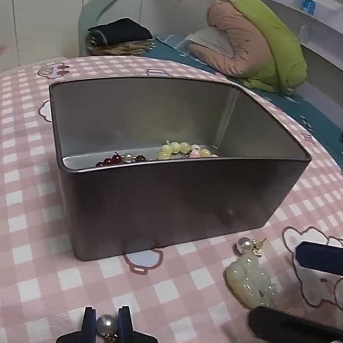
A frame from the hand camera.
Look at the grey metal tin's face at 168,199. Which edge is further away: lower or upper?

lower

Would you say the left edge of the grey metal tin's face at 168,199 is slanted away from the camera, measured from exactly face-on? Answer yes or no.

no

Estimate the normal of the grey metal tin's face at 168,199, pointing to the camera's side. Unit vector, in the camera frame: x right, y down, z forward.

(0.36, 0.66, -0.65)

